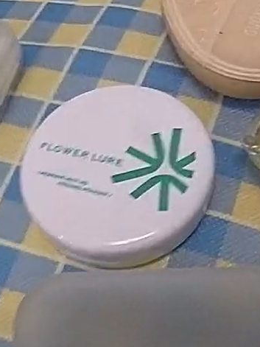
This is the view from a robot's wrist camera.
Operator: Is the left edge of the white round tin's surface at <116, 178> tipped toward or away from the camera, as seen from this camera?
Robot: away from the camera
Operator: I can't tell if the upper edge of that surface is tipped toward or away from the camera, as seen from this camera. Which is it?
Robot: away from the camera
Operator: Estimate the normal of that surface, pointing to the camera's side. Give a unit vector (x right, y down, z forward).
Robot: (-0.10, -0.46, -0.88)
